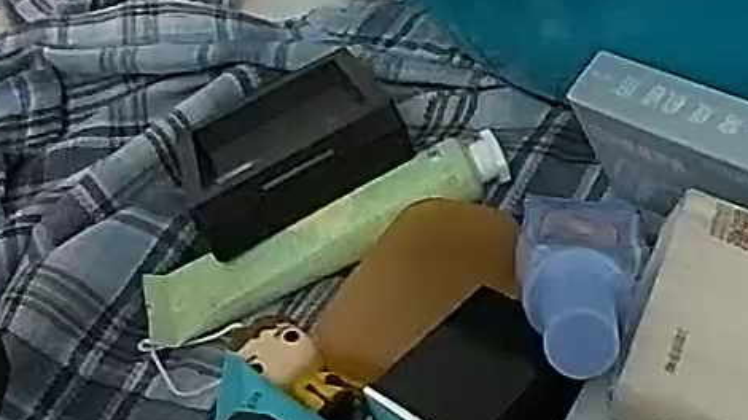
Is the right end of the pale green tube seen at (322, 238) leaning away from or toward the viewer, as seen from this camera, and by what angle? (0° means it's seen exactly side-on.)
5 degrees toward.

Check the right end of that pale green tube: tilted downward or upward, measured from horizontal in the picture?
Up.

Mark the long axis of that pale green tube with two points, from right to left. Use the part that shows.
(497, 141) and (149, 338)

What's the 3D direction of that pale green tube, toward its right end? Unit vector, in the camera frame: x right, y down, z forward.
x=0.88, y=-0.48, z=-0.02

